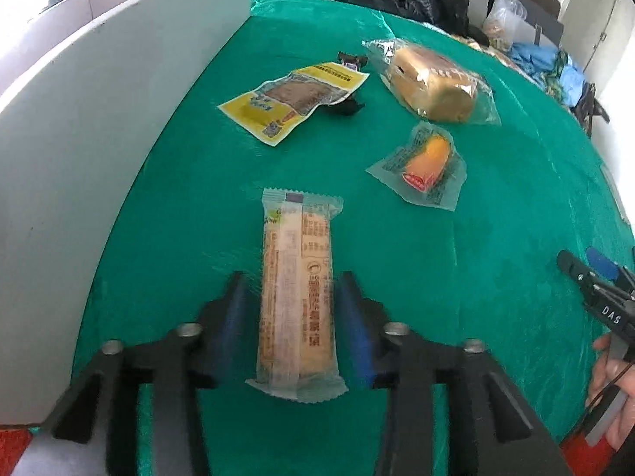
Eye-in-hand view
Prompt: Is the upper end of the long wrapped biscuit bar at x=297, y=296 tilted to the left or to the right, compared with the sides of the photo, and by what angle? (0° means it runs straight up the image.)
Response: 1° left

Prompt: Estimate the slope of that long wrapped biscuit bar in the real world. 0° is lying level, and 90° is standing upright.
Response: 1°

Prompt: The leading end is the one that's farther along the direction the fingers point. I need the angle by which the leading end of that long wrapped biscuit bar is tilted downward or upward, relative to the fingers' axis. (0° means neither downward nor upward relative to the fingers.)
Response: 44° up

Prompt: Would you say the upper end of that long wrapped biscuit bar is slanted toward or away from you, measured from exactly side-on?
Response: away

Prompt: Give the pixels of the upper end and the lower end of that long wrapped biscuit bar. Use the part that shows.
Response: x=295, y=189 and x=298, y=402

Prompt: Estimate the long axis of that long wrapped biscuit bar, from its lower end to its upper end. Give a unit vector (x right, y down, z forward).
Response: x=-0.05, y=-0.91, z=0.41

